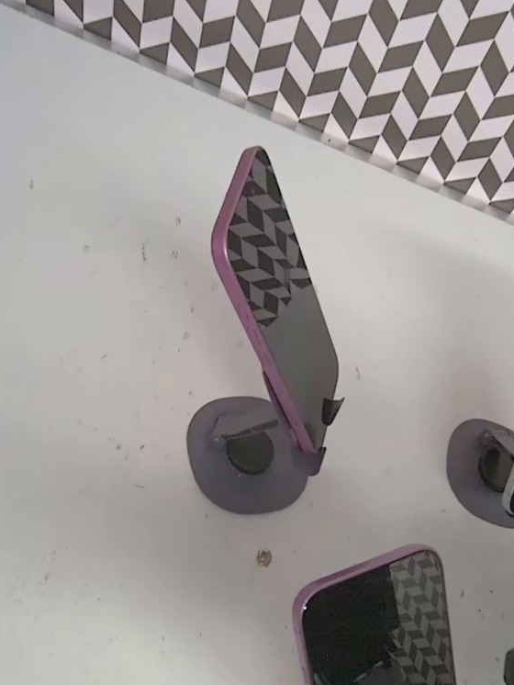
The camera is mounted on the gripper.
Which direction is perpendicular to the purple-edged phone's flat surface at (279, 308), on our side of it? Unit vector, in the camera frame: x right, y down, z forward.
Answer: (0.87, -0.06, -0.49)
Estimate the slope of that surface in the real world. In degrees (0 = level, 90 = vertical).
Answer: 50°.
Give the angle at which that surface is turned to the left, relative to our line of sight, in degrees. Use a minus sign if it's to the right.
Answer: -62
